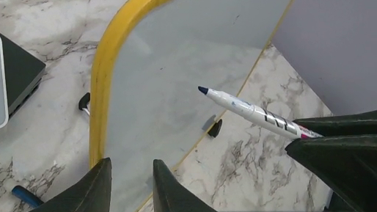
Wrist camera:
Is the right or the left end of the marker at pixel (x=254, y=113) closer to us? Left
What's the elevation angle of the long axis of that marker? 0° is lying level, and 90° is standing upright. 5 degrees
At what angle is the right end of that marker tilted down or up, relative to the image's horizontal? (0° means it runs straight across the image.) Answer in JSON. {"direction": "down", "degrees": 25}
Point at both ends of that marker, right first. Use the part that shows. (x=318, y=143) and (x=198, y=87)
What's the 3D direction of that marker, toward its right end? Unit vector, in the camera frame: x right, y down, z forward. [0.86, 0.38, 0.33]
